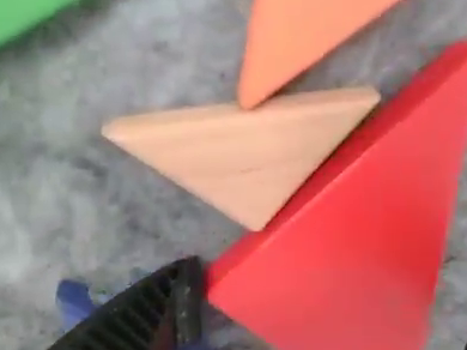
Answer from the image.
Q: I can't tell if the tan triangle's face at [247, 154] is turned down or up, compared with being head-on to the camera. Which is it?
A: Down.
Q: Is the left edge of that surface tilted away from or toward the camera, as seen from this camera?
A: Toward the camera.
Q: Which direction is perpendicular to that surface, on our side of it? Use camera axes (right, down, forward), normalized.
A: (0.11, 0.46, -0.88)
